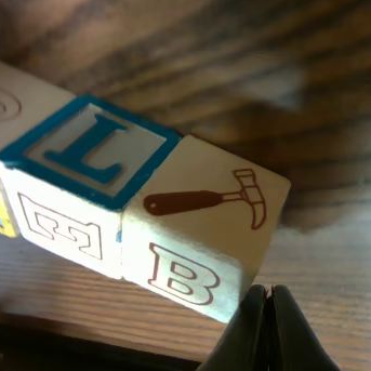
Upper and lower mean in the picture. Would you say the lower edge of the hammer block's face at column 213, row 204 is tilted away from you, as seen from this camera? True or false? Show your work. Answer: Normal (right, down, forward): x=0.05, y=-0.60, z=-0.80
Result: false
